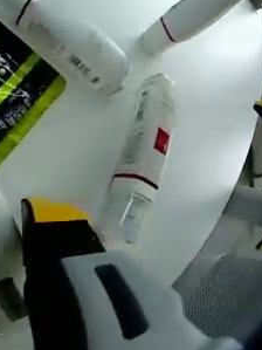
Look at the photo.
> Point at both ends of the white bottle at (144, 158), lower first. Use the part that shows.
(113, 239) and (160, 74)
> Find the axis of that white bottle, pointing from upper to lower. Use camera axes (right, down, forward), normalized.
[-0.29, 0.94, -0.15]
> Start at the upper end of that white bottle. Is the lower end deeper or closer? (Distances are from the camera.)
closer
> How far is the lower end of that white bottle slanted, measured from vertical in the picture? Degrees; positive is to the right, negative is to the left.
-16
